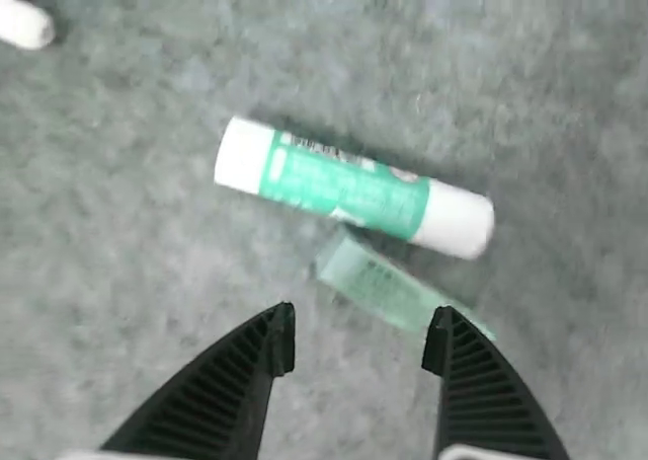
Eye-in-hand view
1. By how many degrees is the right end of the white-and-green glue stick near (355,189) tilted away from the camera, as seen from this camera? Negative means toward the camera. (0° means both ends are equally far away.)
14
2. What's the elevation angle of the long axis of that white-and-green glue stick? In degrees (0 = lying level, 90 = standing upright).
4 degrees
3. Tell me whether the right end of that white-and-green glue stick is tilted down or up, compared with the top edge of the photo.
Down
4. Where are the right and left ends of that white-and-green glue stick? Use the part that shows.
(491,233) and (220,146)
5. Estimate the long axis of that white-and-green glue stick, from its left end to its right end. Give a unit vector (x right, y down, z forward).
[0.94, 0.28, 0.18]
